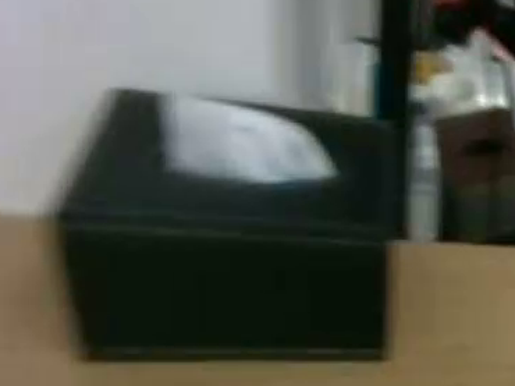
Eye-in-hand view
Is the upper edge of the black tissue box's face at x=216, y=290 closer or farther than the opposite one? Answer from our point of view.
closer
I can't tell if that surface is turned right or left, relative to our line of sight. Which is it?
left
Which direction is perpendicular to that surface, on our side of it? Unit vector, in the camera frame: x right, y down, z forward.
[-0.13, 0.56, -0.81]
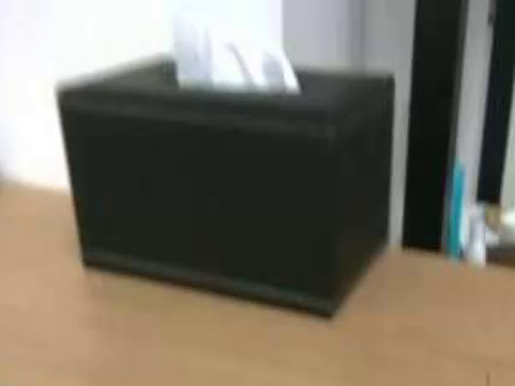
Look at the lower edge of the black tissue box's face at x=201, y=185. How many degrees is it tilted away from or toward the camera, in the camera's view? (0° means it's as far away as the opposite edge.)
15 deg away
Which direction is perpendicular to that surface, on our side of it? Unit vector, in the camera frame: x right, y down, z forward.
[-0.44, 0.22, -0.87]
